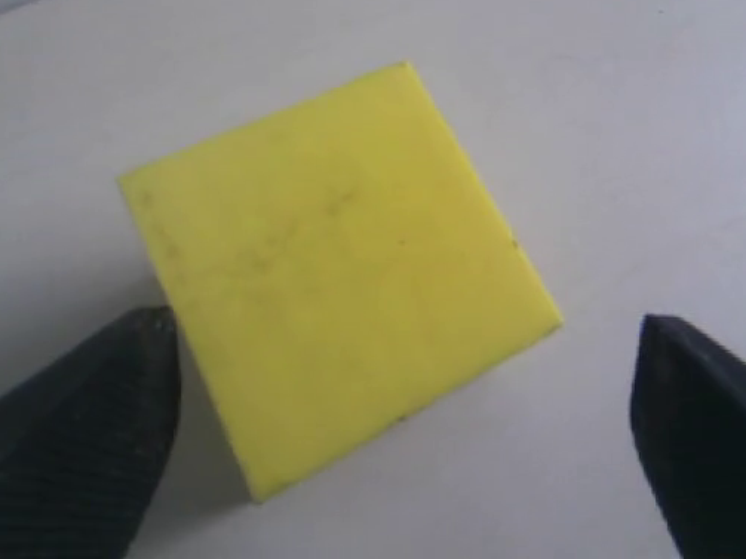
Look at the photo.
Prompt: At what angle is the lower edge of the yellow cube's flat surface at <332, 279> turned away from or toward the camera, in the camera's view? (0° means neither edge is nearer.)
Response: Toward the camera by 15°

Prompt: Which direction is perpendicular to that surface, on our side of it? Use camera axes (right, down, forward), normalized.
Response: (0.09, -0.26, -0.96)

